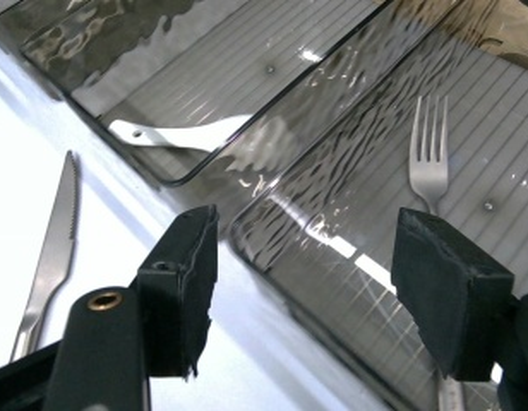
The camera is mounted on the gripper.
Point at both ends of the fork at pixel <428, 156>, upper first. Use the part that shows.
<428, 95> and <428, 214>
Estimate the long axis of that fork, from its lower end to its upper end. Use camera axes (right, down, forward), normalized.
[0.19, -0.88, 0.43]
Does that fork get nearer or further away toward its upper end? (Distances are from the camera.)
Further away.
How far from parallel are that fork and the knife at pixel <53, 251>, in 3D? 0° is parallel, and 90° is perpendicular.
9 deg.
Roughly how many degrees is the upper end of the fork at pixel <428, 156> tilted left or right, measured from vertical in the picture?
0 deg.
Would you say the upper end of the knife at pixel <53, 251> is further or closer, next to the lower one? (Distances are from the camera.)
Further.
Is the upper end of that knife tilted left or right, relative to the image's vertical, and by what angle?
15 deg right.
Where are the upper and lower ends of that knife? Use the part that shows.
<80, 154> and <24, 360>
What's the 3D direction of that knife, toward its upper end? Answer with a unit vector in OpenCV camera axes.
[0.02, -0.91, 0.42]
